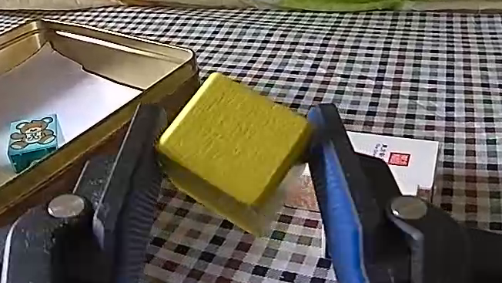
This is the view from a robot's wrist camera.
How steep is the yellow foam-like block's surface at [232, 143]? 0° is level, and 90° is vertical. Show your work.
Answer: Normal (right, down, forward): x=0.01, y=-0.36, z=-0.93
Up: x=-0.09, y=-0.80, z=-0.60
Result: 32 deg
